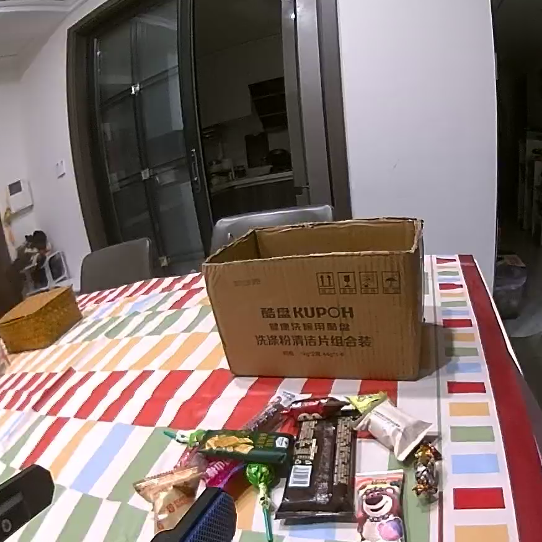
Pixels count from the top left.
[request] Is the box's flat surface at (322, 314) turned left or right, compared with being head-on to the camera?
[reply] Left
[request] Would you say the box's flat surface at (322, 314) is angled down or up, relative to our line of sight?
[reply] Down
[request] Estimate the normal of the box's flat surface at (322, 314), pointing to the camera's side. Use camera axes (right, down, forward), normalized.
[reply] x=-0.39, y=0.38, z=-0.84
